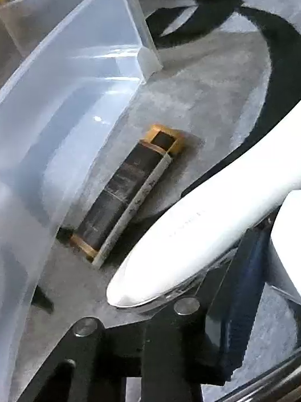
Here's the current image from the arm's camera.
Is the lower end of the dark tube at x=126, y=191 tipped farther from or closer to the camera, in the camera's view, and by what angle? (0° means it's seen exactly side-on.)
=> closer by 9°
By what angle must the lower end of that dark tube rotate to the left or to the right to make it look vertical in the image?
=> turn it right by 35°
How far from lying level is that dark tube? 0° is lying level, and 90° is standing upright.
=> 0°
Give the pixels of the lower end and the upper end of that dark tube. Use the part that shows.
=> x=83, y=258 and x=174, y=126
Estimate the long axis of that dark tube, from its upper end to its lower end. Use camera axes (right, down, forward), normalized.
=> [-0.57, 0.80, -0.17]
